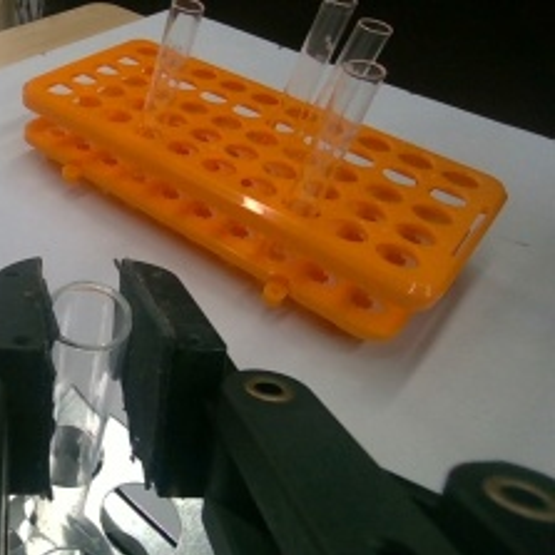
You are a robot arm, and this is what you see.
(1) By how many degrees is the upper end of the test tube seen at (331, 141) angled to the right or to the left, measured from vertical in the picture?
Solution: right by 24°
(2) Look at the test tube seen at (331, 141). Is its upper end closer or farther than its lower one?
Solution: closer
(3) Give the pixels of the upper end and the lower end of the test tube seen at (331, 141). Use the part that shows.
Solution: (367, 59) and (299, 214)
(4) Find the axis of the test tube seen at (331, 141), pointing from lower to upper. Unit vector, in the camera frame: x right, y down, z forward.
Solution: (0.28, -0.69, -0.66)
